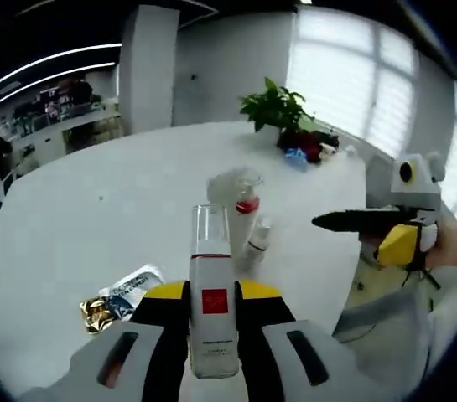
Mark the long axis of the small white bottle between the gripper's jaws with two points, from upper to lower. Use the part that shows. (208, 205) and (216, 377)
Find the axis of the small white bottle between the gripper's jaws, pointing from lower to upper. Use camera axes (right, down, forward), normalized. x=-0.11, y=-0.79, z=0.60
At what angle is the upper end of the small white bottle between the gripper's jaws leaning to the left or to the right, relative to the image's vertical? left by 3°
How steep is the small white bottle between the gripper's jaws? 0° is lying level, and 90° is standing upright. 16°
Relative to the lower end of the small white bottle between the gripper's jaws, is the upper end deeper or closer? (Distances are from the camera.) deeper
